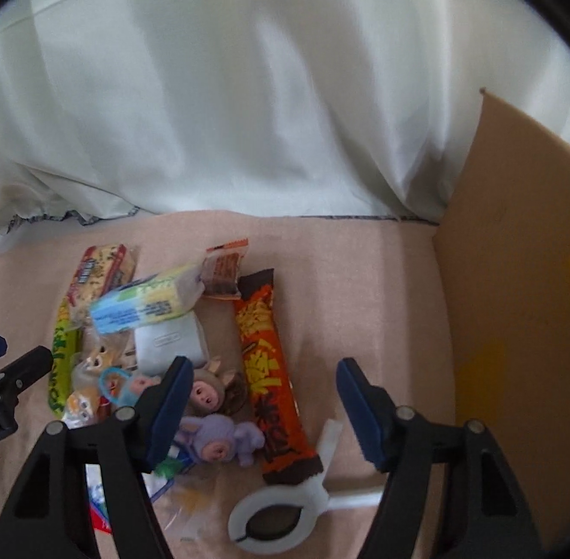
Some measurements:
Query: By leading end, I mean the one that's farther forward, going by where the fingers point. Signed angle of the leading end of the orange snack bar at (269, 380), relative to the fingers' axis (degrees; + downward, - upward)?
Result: -37
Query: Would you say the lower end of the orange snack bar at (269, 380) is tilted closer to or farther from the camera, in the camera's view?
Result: closer
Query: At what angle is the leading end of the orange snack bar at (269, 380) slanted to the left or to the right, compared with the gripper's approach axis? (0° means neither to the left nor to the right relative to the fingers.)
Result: left by 14°
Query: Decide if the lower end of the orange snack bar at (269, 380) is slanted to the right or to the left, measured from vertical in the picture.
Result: right
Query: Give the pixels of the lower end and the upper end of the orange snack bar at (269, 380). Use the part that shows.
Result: (293, 485) and (245, 273)
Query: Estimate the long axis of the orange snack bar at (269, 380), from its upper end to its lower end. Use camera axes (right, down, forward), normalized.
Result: (0.24, 0.74, -0.63)
